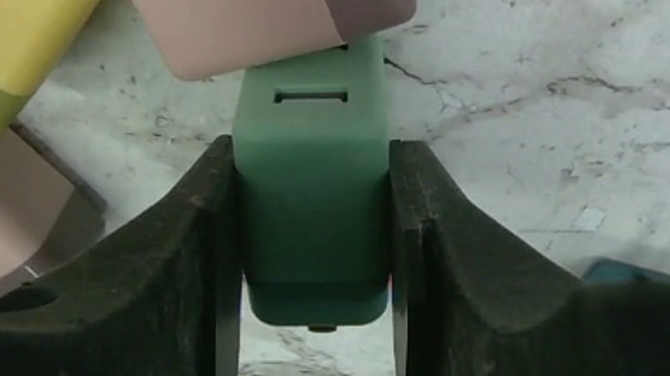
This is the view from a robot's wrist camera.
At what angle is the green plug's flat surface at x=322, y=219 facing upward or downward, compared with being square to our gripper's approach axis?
up by 30°
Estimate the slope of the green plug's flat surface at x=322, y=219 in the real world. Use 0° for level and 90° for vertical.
9°
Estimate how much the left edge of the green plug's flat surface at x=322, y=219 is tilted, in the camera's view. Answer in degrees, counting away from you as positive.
2
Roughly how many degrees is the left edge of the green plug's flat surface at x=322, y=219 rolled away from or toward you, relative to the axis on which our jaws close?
0°
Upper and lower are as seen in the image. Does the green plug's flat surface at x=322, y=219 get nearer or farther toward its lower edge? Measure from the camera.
farther
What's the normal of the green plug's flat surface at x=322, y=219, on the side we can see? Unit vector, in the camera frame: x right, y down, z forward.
(-0.02, 0.49, -0.87)
